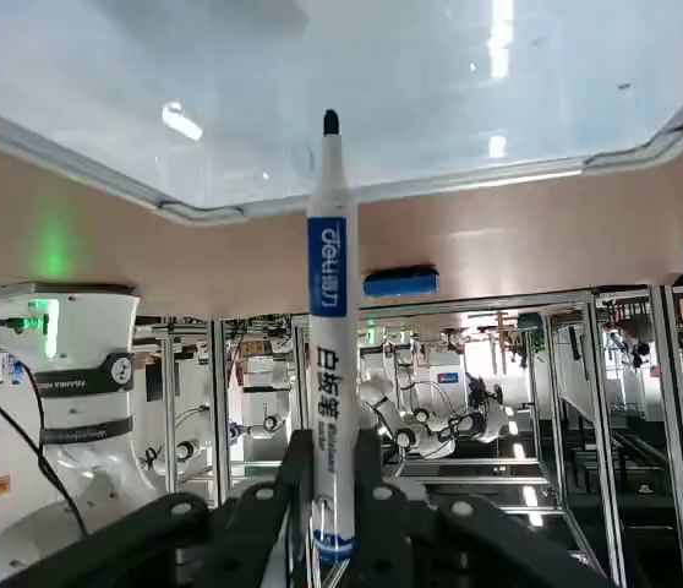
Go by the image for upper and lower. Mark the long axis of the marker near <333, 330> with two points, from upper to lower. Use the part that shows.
<333, 111> and <333, 561>

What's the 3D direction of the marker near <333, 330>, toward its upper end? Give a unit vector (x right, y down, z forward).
x=0.00, y=-0.99, z=-0.12

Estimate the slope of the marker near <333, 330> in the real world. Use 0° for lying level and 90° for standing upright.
77°.

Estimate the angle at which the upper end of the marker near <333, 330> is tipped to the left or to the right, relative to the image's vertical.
0°.

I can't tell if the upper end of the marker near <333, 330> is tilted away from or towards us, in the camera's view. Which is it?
Towards.

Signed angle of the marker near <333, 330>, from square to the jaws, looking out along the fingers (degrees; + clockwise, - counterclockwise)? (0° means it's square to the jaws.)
1

